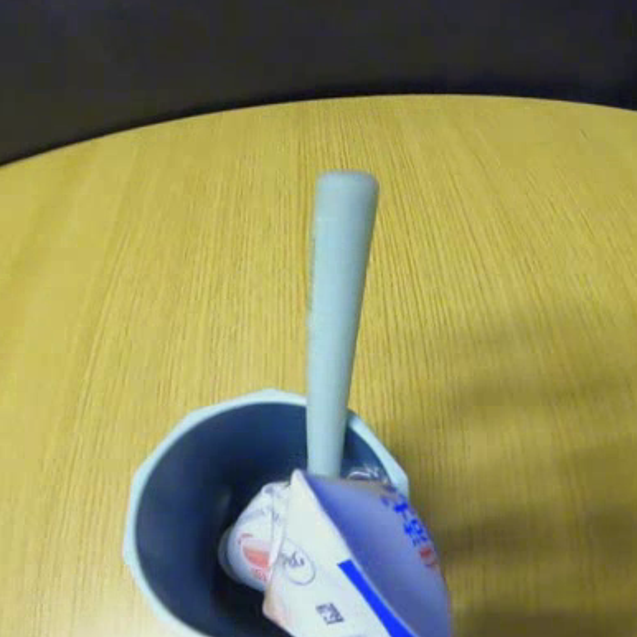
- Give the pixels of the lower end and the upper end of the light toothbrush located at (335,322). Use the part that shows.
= (321,474) and (346,171)
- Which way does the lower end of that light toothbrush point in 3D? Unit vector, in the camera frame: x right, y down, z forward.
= (-0.05, 0.92, 0.39)
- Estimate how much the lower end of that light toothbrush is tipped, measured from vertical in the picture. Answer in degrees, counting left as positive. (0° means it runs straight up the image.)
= 5
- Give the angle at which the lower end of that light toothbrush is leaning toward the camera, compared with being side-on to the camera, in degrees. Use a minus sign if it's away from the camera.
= -26
